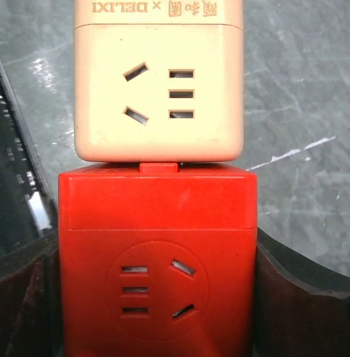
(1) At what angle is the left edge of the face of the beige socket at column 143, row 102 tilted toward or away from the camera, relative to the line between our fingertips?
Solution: 3 degrees toward
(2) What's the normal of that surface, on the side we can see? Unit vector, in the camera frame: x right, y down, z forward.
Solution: x=0.04, y=0.02, z=-1.00
